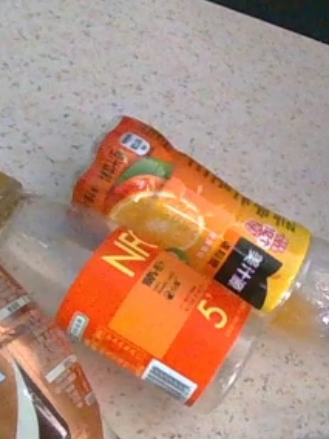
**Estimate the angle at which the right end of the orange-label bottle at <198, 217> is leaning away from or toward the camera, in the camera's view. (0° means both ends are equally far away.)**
6 deg away

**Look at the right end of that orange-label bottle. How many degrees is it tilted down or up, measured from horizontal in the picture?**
34 deg down

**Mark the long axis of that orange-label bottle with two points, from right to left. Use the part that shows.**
<294, 283> and <97, 149>

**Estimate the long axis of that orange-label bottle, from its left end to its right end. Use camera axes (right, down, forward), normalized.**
[0.83, 0.56, 0.05]

